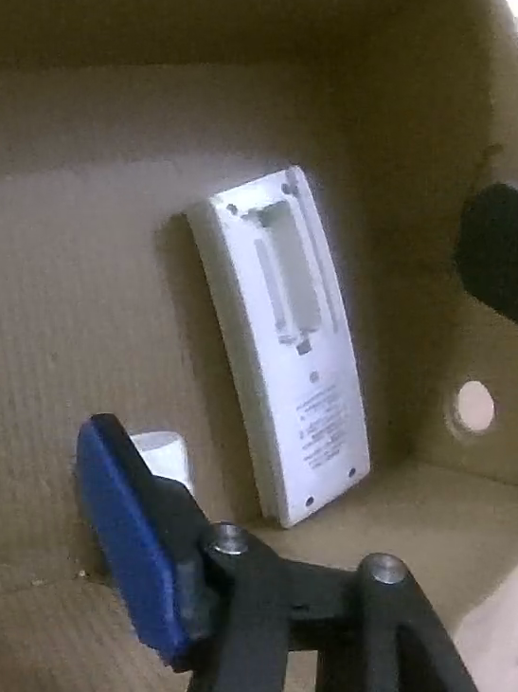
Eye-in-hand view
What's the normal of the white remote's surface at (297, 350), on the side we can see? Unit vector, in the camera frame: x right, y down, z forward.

[0.57, 0.02, -0.82]

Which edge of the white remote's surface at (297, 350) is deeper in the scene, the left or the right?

Right.

